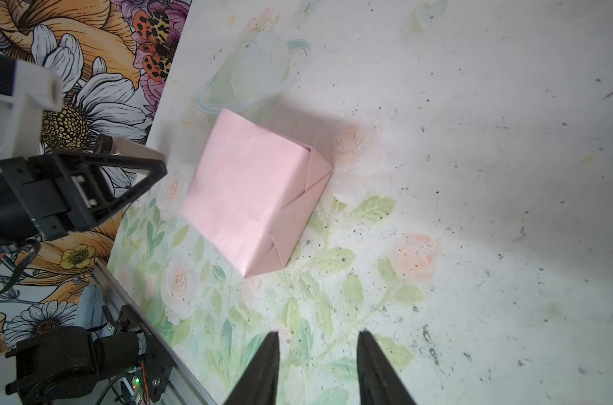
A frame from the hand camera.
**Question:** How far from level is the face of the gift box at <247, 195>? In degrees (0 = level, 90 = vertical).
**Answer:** 5°.

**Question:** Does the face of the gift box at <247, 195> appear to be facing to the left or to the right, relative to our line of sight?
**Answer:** To the left.

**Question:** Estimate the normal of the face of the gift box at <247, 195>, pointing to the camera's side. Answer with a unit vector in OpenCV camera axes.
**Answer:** (-0.46, -0.16, -0.87)

